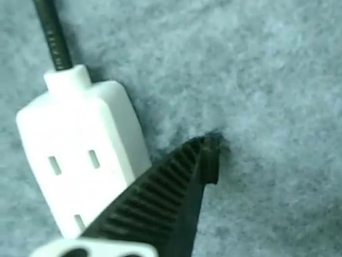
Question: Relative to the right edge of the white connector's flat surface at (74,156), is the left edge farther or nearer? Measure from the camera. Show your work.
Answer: Normal (right, down, forward): (-0.19, 0.49, -0.85)
Result: farther

